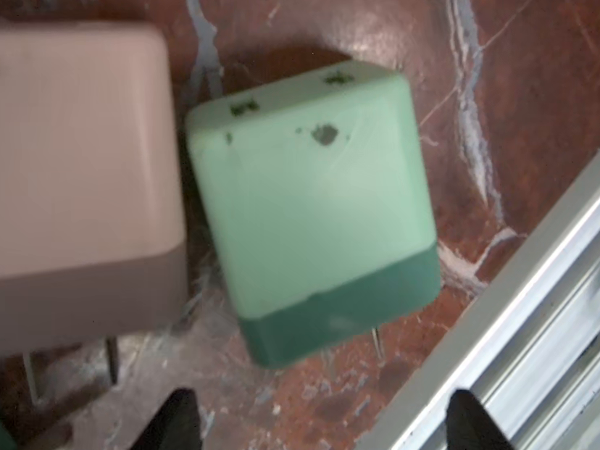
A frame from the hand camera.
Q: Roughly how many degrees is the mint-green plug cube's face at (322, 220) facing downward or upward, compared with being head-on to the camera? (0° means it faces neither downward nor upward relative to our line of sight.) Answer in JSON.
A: {"direction": "down", "degrees": 24}
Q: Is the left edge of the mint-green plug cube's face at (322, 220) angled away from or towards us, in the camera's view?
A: towards
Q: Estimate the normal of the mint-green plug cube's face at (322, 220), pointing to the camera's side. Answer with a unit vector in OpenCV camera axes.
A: [0.23, 0.39, -0.89]
